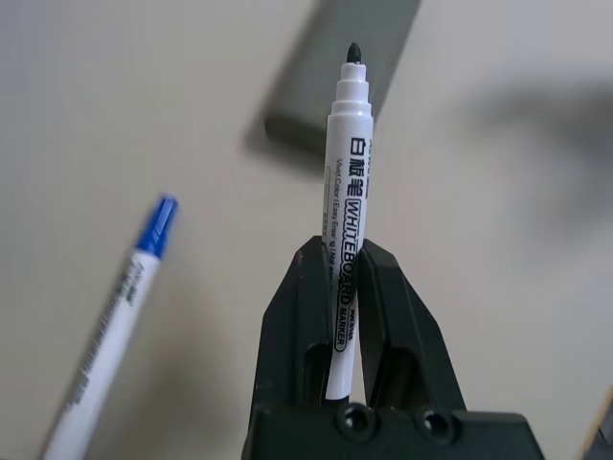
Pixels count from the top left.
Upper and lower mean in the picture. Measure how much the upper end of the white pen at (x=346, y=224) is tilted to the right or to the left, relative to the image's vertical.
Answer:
2 degrees to the right.
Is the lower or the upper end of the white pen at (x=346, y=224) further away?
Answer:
The lower end.
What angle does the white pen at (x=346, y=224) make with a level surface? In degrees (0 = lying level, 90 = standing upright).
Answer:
27 degrees.
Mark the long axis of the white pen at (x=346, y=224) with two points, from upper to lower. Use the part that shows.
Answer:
(x=351, y=43) and (x=341, y=401)
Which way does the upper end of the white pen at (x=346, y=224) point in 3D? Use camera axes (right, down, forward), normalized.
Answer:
[0.01, -0.99, -0.14]
